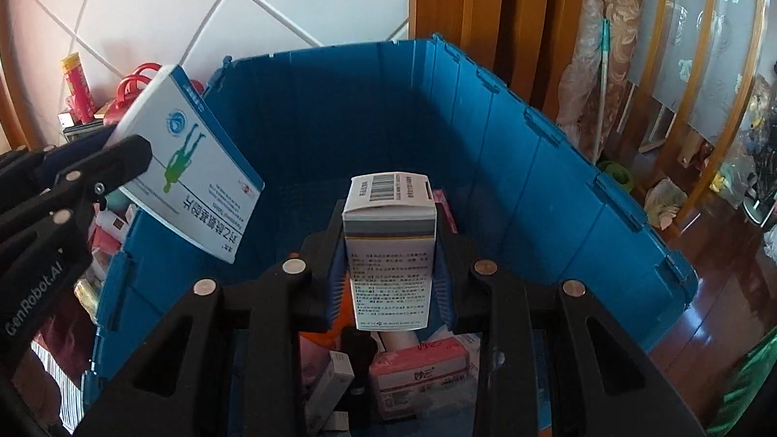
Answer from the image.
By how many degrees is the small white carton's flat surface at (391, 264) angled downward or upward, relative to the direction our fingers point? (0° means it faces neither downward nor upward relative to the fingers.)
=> Down by 3 deg.
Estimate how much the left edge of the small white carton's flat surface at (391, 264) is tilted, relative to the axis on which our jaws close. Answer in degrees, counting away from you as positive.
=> -1
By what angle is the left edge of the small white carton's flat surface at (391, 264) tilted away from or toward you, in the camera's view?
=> Toward by 2 deg.
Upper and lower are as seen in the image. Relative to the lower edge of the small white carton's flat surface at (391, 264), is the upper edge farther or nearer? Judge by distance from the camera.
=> Nearer.
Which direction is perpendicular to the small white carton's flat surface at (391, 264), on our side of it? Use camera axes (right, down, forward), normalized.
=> x=0.02, y=0.56, z=-0.83
